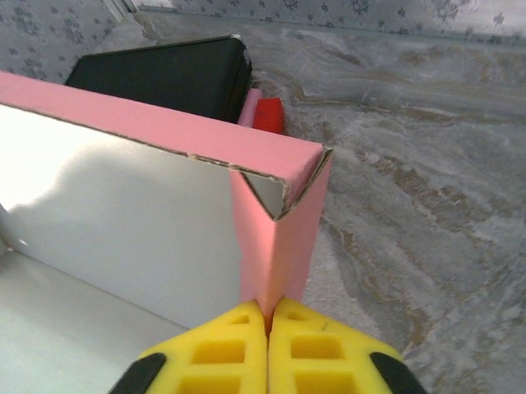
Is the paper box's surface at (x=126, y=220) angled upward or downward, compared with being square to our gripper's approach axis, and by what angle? Downward by 11 degrees.
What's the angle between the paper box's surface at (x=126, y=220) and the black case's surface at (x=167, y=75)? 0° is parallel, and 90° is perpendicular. 60 degrees.
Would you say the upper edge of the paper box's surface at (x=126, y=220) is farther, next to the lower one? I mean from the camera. No.
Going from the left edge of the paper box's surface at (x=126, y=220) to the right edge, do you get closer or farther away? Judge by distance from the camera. Closer.
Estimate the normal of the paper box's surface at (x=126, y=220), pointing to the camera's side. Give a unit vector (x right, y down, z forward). (-0.38, 0.55, -0.74)
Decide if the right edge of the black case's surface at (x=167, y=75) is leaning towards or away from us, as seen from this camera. Towards us.
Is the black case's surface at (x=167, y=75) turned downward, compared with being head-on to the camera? No.
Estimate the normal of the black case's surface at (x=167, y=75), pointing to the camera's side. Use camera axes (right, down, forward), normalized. (-0.28, -0.45, -0.85)
